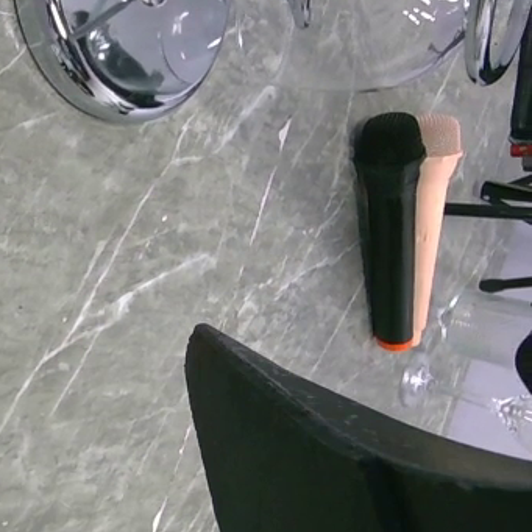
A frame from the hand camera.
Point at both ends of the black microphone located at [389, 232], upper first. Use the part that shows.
[389, 113] and [389, 350]

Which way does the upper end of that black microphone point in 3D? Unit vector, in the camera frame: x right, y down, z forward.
x=-0.10, y=-0.77, z=-0.63

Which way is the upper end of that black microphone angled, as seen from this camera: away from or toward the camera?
toward

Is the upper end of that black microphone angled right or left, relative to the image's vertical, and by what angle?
0 deg

